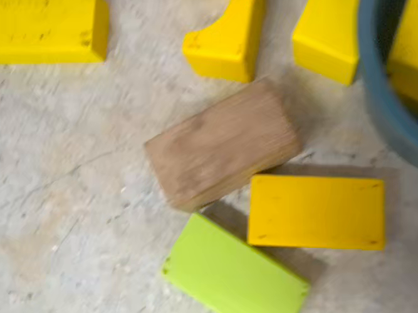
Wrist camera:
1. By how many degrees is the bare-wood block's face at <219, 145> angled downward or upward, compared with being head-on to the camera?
13° upward
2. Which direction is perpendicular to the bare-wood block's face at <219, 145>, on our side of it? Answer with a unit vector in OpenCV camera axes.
(-0.20, -0.20, -0.96)
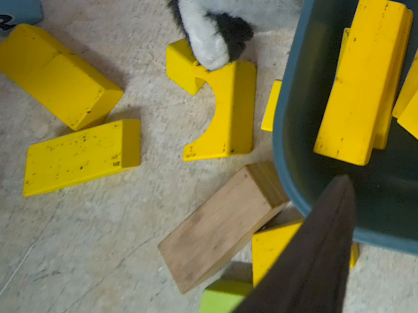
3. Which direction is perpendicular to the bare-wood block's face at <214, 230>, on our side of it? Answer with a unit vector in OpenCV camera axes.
(-0.53, -0.01, -0.85)
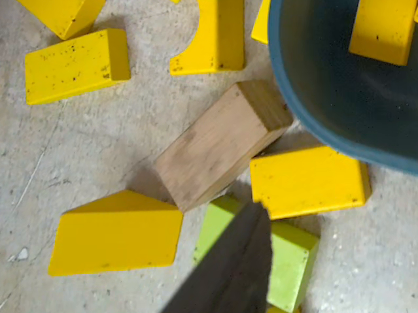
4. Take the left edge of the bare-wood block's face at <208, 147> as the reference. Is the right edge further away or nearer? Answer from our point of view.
nearer
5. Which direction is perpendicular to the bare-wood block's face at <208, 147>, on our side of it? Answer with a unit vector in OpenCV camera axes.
(-0.54, 0.12, -0.83)
